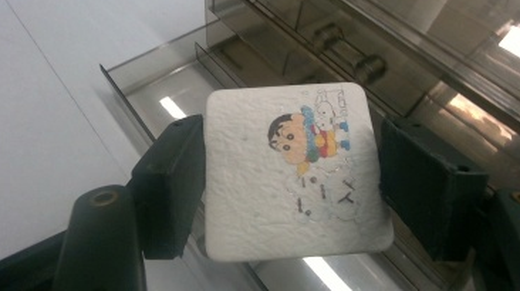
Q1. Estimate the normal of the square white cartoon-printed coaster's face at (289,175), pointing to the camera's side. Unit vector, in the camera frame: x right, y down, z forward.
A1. [-0.05, -0.29, -0.95]

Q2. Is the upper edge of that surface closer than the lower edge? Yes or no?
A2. No.

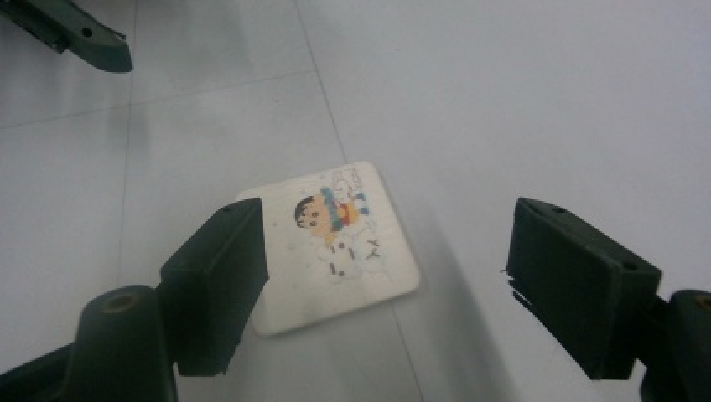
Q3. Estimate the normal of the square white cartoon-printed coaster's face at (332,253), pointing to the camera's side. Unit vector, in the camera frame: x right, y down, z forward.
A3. [-0.04, -0.52, -0.85]

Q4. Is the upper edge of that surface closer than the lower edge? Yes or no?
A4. No.

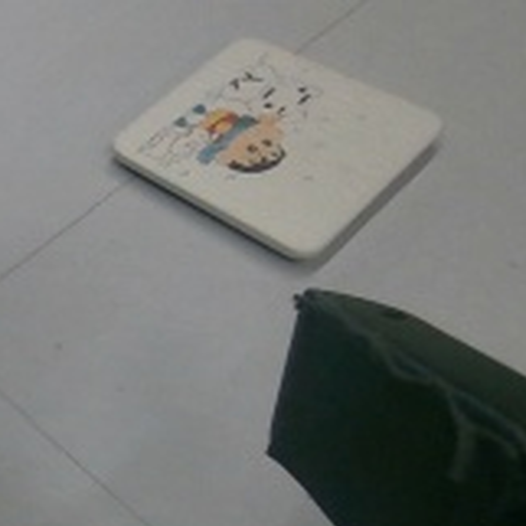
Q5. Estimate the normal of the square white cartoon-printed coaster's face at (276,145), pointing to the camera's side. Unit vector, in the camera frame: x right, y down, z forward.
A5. [0.22, -0.61, -0.77]

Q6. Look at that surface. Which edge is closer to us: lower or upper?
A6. Lower.

